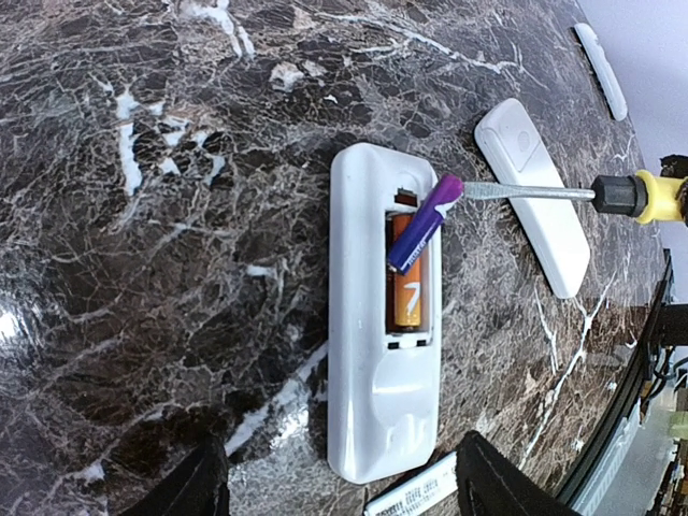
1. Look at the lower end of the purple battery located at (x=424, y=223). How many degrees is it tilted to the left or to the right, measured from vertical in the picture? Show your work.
Ends: lower (x=392, y=269); upper (x=455, y=176)
Result: 34 degrees left
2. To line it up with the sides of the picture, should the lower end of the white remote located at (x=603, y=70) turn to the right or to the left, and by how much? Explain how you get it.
Ends: lower (x=623, y=119); upper (x=580, y=22)
Result: turn it 24 degrees left
